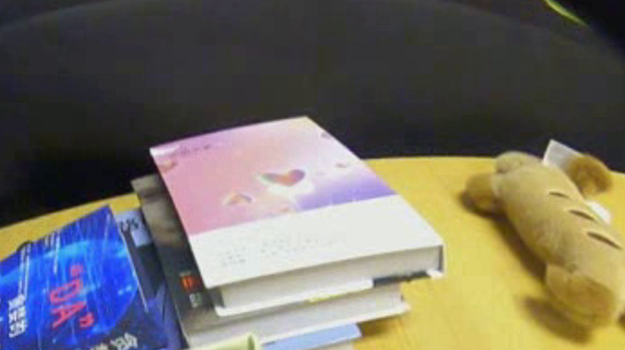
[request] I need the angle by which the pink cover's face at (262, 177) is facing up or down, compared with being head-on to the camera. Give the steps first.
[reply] Normal (right, down, forward): x=-0.13, y=-0.87, z=-0.48
Result: Up by 61°.
